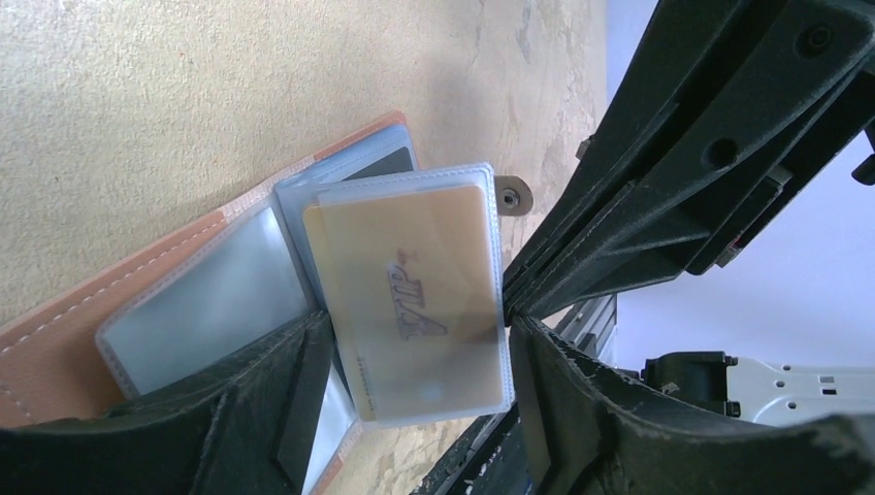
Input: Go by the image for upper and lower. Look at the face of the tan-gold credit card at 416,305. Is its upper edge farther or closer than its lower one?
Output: closer
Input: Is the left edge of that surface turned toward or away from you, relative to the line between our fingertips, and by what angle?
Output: toward by 2 degrees
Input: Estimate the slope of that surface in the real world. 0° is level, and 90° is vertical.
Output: 59 degrees
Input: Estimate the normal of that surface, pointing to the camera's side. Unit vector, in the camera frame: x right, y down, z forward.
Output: [0.03, 0.34, -0.94]
